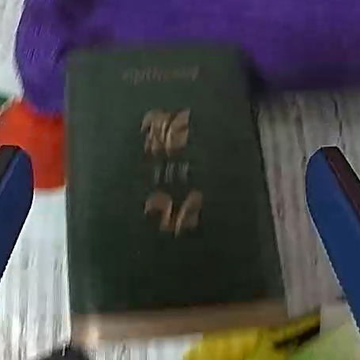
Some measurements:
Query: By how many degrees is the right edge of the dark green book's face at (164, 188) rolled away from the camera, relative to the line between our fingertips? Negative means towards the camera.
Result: 5
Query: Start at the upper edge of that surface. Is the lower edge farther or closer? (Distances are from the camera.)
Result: closer
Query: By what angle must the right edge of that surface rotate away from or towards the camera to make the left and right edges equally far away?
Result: turn it 5° towards the camera
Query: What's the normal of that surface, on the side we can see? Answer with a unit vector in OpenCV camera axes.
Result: (0.12, -0.27, -0.96)
